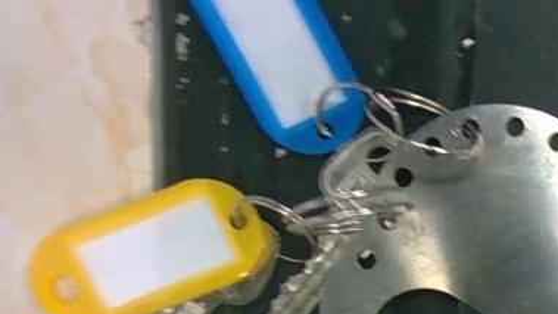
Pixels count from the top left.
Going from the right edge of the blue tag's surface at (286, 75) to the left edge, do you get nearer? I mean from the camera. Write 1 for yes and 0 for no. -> 0
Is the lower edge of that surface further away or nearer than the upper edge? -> nearer
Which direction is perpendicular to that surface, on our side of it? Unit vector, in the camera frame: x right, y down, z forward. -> [-0.27, -0.10, -0.96]
